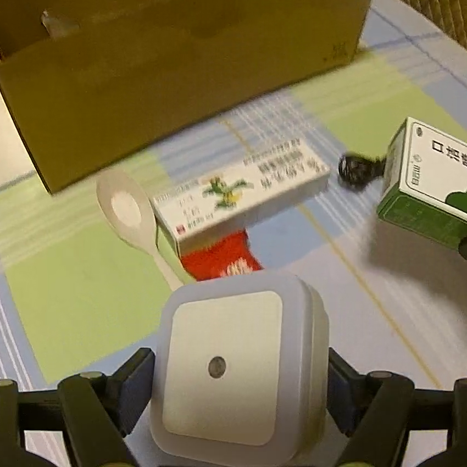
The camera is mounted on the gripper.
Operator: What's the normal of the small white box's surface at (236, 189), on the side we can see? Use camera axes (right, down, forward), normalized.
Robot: [0.05, -0.52, -0.85]
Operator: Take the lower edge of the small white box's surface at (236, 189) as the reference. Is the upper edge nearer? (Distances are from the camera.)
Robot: Nope.
